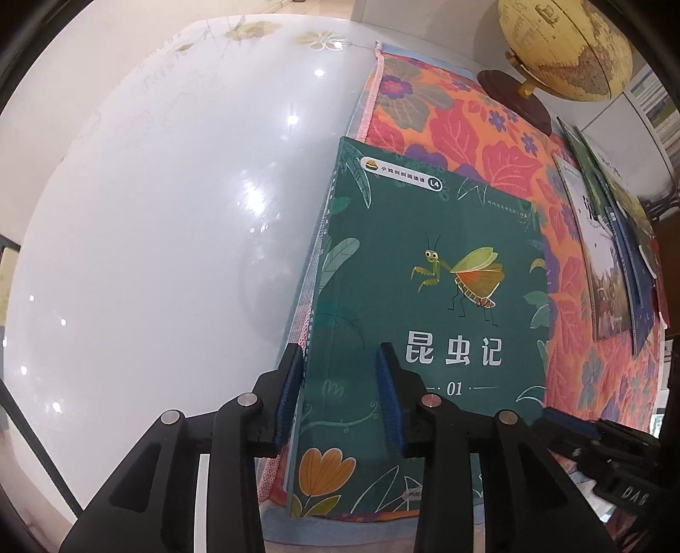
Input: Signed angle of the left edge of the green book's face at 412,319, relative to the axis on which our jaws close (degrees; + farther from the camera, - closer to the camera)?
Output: -7
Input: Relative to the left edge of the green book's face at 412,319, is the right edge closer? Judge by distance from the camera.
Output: nope
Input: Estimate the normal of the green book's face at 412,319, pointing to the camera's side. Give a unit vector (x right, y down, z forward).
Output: (0.14, -0.28, -0.95)
